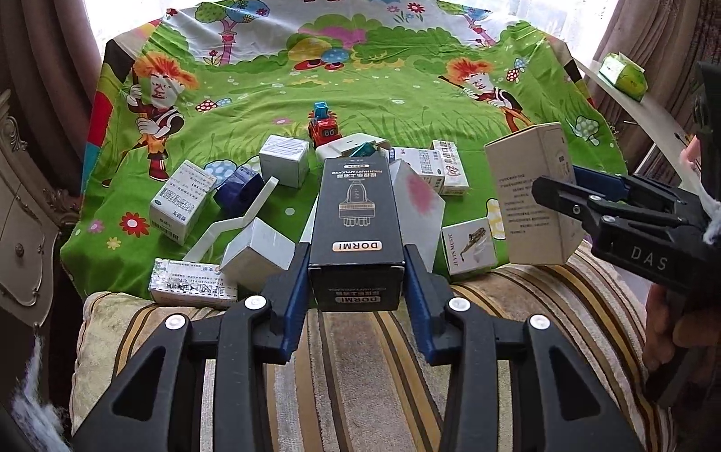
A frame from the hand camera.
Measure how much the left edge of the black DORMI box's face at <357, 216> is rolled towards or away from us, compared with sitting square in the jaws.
away from us by 4°
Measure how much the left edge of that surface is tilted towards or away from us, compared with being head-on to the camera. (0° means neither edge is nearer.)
away from us by 5°
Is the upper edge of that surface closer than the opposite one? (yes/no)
no
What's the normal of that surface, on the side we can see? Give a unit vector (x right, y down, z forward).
x=-0.05, y=-0.68, z=-0.73
